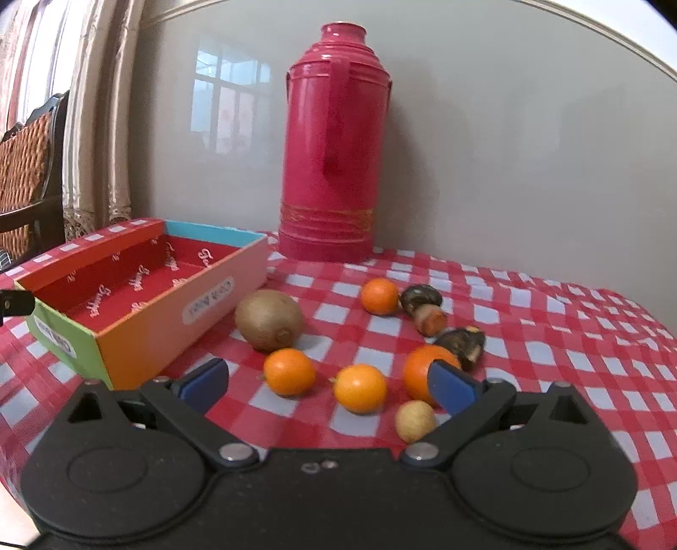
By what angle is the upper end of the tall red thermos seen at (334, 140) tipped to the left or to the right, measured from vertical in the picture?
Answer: To the right by 4°
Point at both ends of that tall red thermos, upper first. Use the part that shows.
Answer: (343, 21) and (326, 262)
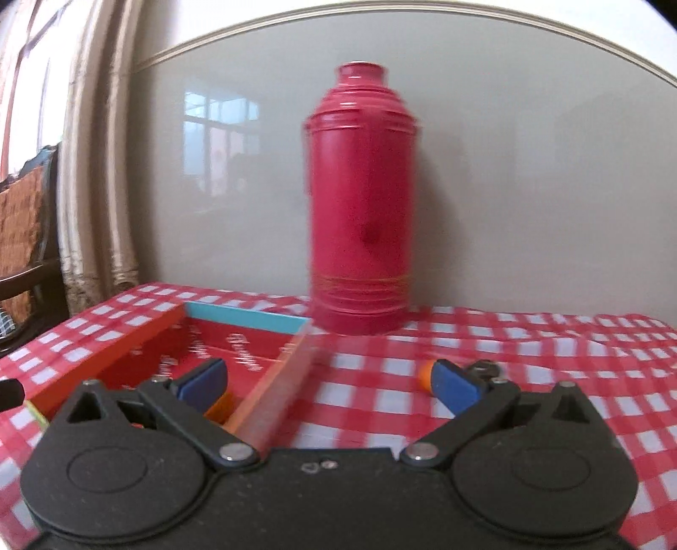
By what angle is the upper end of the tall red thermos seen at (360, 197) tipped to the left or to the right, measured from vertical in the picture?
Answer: To the right by 1°
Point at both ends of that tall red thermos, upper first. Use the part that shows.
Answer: (359, 61) and (357, 335)
